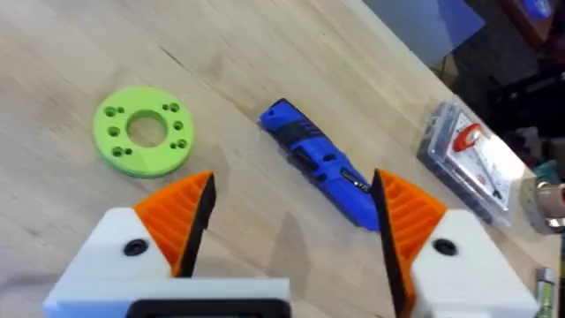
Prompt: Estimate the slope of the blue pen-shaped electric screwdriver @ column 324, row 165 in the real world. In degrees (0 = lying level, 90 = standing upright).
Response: 4 deg

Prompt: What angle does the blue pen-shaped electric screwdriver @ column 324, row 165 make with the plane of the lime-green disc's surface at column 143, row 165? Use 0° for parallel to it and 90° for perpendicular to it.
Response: 5 deg

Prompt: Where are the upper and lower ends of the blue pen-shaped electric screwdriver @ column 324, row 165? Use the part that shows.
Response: column 271, row 106 and column 380, row 228

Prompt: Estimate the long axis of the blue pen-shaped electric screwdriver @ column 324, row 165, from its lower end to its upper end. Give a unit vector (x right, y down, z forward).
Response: (-0.67, -0.74, -0.05)

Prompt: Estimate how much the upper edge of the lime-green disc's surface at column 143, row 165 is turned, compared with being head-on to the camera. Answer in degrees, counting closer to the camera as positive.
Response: -13

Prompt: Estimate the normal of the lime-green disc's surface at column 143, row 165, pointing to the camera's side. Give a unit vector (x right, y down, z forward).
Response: (0.45, -0.23, -0.86)

